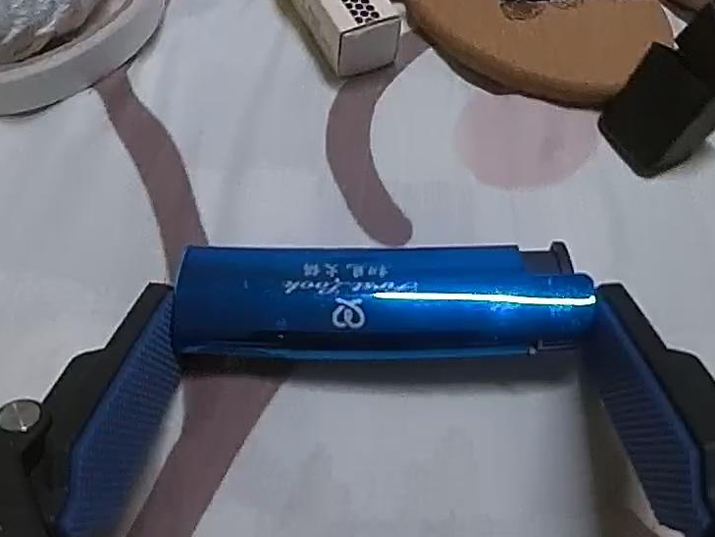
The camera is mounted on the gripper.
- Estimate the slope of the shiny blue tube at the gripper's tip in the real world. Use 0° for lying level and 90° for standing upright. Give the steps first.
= Ends: left x=173, y=297; right x=595, y=301
Axis, right to left (right, down, forward): [-1.00, -0.02, 0.01]
Up: [0.10, -0.47, -0.87]
Result: 6°
